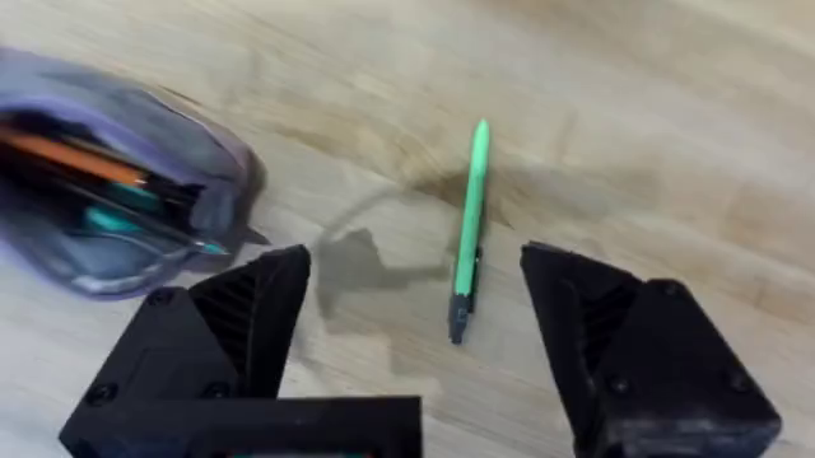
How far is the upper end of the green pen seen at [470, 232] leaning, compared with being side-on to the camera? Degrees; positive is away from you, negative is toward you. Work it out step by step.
Ends: upper [483, 120]; lower [458, 344]
Axis, lower to upper (right, down, forward): [0.11, -0.99, -0.02]
Result: -1
